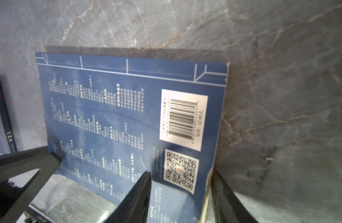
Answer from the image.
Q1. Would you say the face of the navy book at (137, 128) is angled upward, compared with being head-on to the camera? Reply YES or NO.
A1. NO

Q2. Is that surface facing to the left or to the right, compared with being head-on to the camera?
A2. left

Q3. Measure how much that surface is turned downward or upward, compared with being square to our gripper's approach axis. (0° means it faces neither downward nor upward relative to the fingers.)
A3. 16 deg up

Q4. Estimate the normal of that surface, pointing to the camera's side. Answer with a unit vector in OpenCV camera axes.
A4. x=-0.40, y=0.20, z=-0.89

